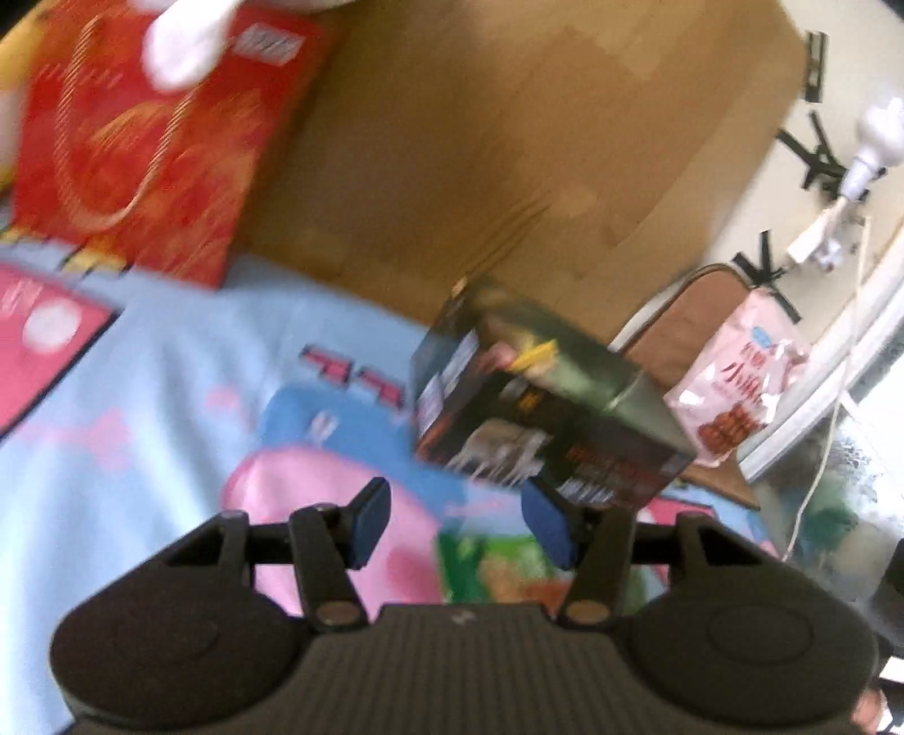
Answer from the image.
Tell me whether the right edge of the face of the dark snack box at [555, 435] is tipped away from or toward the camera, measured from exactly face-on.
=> away
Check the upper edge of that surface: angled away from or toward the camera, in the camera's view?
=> toward
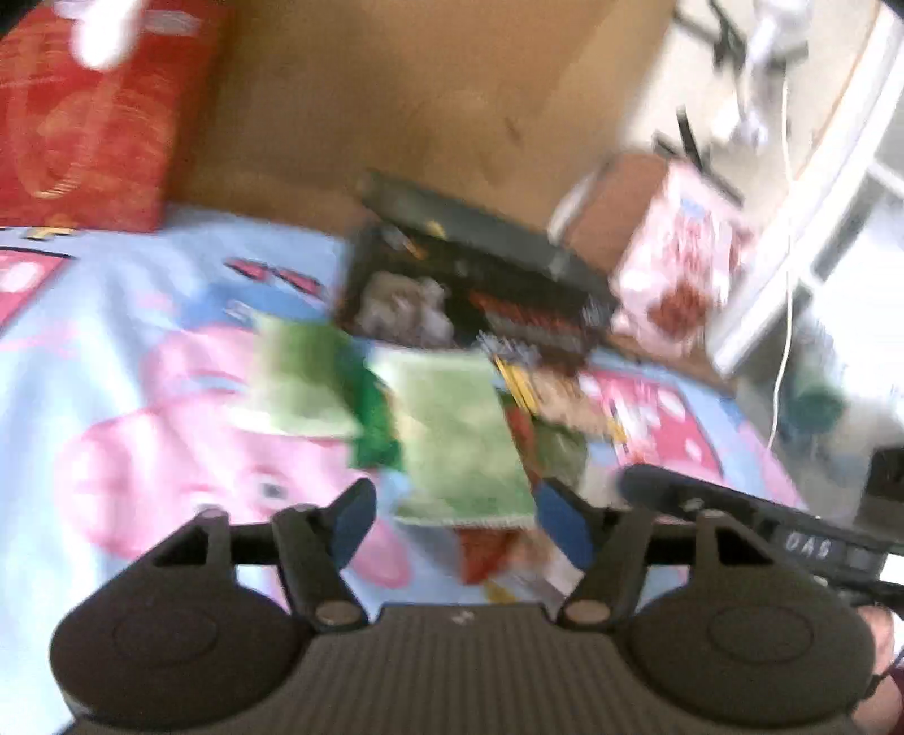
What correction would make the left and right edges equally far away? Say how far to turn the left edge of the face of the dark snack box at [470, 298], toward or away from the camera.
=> turn it 17° away from the camera
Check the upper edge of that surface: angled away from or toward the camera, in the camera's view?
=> toward
